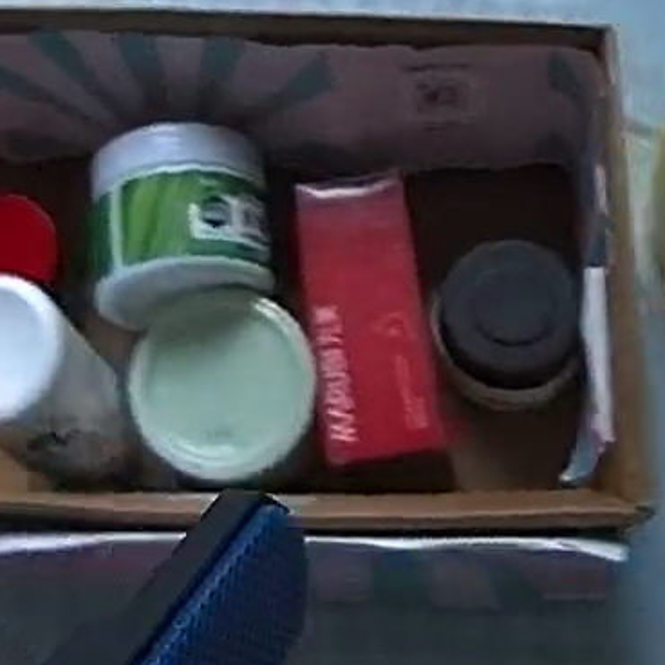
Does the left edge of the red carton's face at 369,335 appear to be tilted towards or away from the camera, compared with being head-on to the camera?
Away.

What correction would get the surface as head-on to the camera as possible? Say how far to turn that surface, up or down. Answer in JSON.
{"turn": "down", "degrees": 18}

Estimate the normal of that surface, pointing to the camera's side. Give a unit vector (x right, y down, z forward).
(-0.17, -0.31, -0.93)

